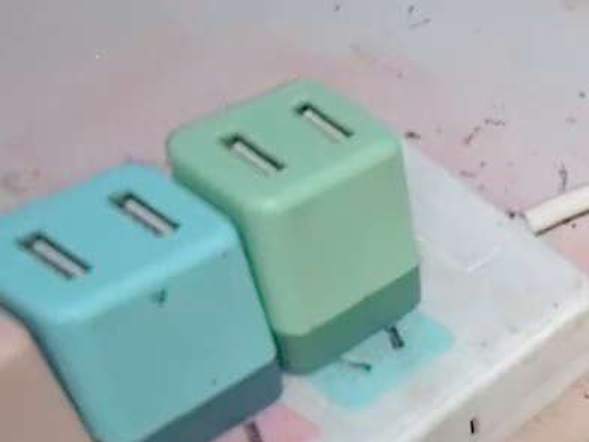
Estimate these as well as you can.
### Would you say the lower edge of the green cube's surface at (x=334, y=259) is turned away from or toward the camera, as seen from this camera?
away

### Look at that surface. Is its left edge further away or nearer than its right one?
nearer

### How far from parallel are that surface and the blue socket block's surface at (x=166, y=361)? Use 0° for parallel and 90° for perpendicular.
1 degree

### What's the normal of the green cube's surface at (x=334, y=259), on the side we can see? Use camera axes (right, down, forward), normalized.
[0.66, 0.43, -0.61]

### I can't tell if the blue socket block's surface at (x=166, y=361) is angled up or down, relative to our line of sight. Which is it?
down

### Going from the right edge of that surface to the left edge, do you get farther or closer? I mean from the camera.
closer

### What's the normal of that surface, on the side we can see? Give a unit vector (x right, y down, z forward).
[0.65, 0.44, -0.63]

